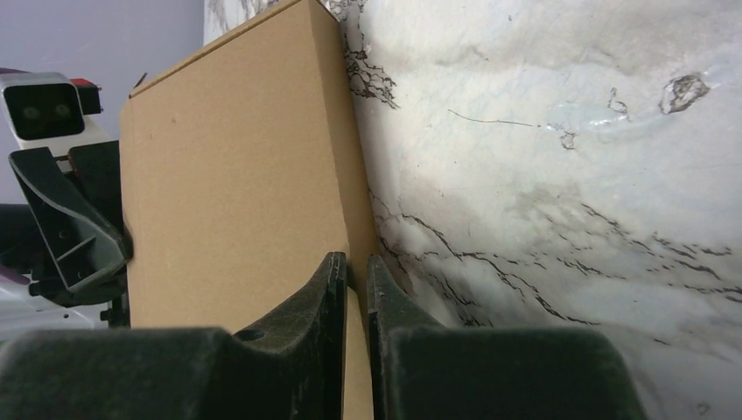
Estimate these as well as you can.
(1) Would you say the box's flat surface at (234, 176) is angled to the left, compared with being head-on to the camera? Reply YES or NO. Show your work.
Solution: Normal (right, down, forward): (-0.50, -0.07, -0.86)
Result: YES
